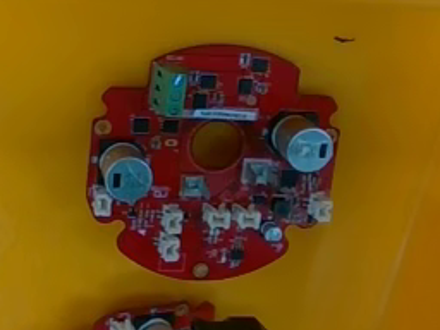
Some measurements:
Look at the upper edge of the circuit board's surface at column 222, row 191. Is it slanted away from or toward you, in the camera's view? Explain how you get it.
Normal (right, down, forward): [0.29, 0.37, -0.88]
Result: Toward me.

